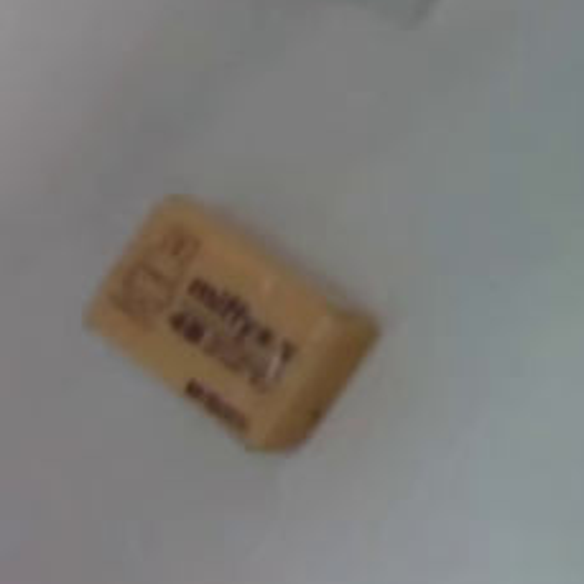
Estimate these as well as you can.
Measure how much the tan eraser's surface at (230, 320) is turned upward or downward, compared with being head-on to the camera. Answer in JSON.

{"direction": "up", "degrees": 8}

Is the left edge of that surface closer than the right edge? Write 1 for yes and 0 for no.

0

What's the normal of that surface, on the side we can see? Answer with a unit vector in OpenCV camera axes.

(-0.45, -0.13, -0.88)

